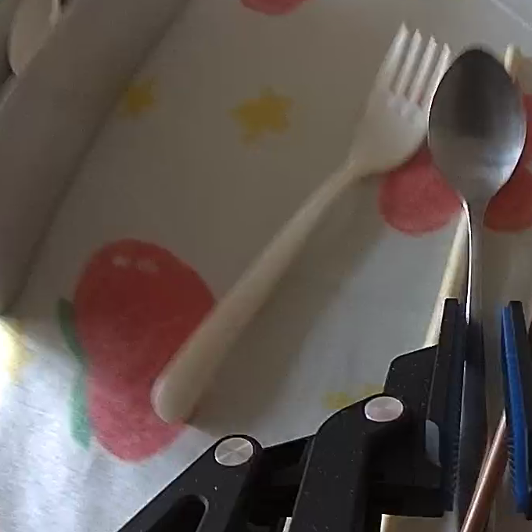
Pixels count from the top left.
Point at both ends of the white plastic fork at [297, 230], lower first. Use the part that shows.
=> [159, 417] and [454, 53]
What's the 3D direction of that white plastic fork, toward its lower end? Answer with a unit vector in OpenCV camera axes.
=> [-0.63, 0.77, 0.06]
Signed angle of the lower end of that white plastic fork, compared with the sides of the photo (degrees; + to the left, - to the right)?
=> 39
